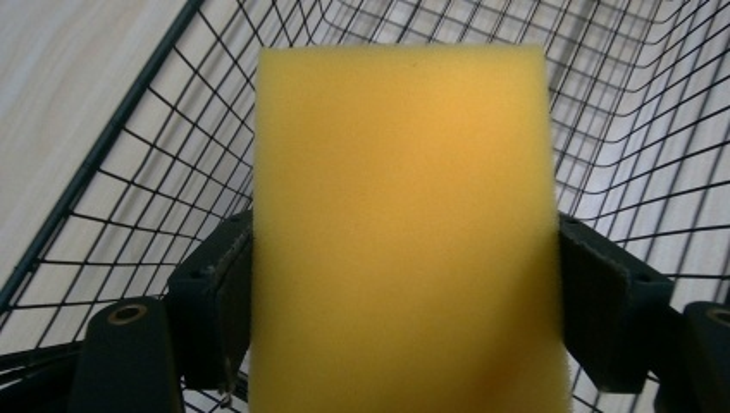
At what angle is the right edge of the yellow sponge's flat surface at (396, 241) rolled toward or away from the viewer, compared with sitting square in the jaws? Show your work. Normal (right, down, forward): (0.01, -0.09, -1.00)
Line between the fingertips: (1.00, 0.00, 0.00)
Result: away from the viewer by 1 degree
